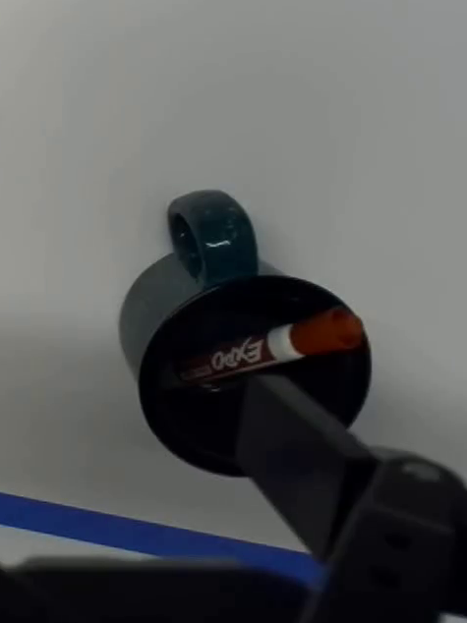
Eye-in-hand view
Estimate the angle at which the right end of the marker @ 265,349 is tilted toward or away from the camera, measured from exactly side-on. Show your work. Ends: right 361,322; left 177,374
Axis, left to right (right, down, forward): [0.72, -0.28, -0.64]
Result: Toward by 39°
